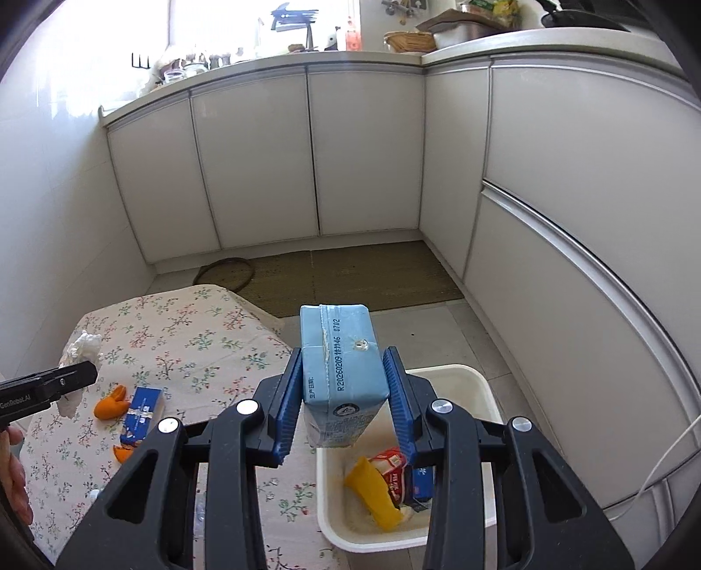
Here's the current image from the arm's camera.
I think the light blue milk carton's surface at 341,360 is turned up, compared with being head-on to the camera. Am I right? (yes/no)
yes
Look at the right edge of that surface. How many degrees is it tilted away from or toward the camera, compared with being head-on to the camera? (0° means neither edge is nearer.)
6 degrees away
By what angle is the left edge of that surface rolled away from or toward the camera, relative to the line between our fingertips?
6 degrees toward
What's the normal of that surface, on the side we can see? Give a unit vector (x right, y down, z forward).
[0.12, -0.70, -0.70]
